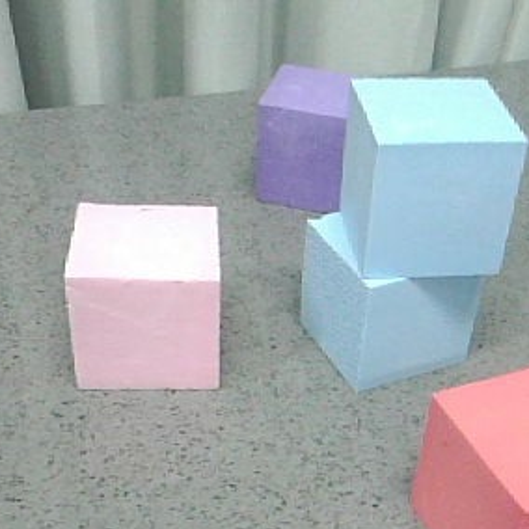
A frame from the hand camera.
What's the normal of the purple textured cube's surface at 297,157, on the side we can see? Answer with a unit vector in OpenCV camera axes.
(-0.26, 0.52, -0.81)
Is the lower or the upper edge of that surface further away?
Lower
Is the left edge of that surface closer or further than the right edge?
Further
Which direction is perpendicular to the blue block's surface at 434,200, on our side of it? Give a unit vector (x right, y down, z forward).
(0.09, 0.54, -0.83)
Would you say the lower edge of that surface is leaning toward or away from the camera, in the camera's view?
Away
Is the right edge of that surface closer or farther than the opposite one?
Farther
